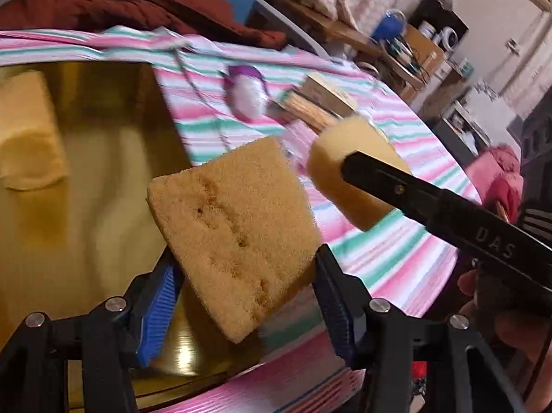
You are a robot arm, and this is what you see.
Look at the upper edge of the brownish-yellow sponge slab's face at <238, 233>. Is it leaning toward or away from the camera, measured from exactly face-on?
Away
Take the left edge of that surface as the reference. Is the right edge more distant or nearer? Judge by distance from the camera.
More distant
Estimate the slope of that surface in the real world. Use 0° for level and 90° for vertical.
23°
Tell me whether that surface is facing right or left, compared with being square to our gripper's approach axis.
Right
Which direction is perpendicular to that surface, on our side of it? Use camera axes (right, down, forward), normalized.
x=0.27, y=-0.30, z=-0.92
